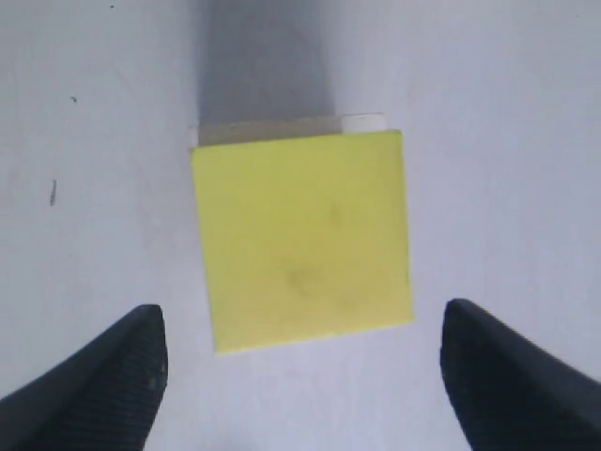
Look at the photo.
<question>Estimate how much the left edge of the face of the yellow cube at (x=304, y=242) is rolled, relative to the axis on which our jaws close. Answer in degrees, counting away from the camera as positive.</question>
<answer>-8</answer>
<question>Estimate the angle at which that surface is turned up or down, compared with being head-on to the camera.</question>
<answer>12° down</answer>
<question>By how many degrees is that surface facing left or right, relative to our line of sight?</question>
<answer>10° right</answer>
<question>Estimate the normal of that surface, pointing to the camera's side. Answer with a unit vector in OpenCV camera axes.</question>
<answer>x=0.16, y=0.17, z=-0.97</answer>
